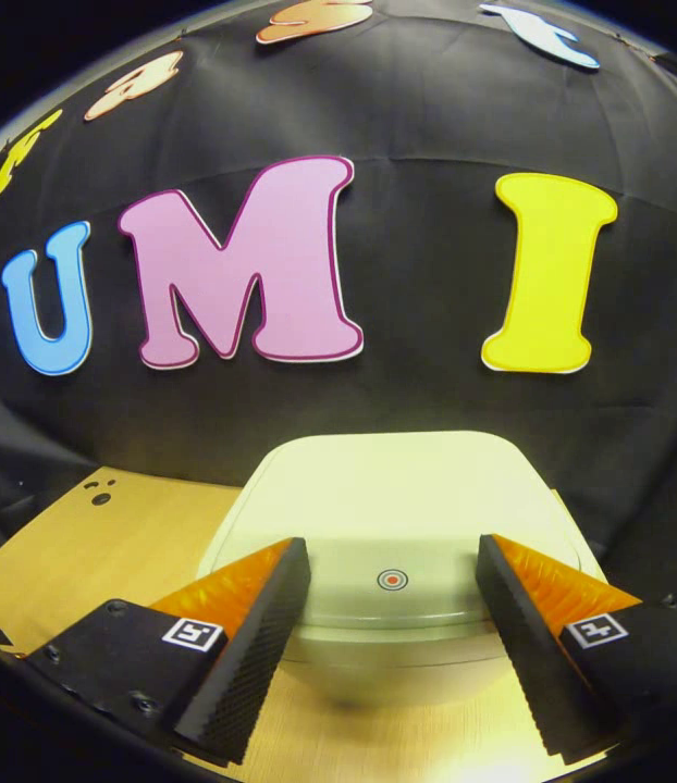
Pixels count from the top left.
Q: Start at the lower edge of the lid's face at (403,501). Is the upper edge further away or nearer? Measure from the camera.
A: further away
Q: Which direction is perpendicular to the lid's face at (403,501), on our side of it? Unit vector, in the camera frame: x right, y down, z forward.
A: [-0.09, -0.94, -0.32]
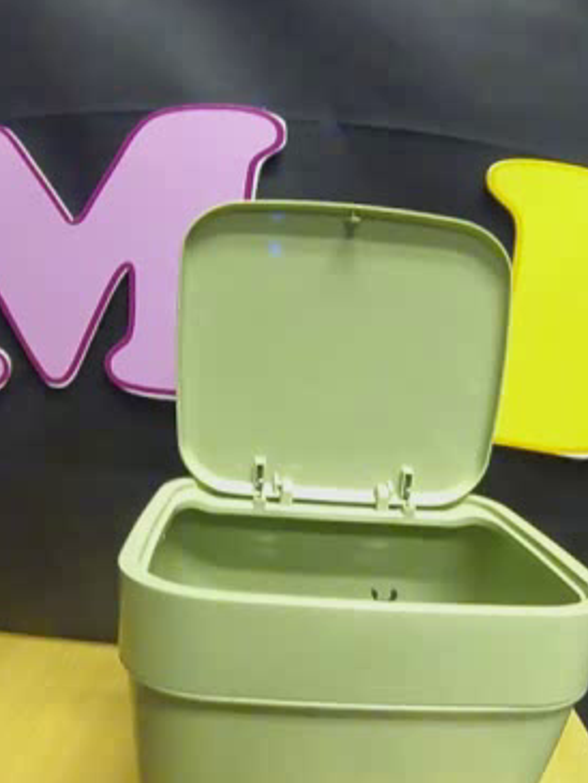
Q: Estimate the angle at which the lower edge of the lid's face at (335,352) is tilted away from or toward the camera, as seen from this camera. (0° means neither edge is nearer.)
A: away by 5 degrees
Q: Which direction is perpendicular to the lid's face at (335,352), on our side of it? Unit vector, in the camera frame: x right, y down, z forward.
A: [0.04, 0.14, -0.99]
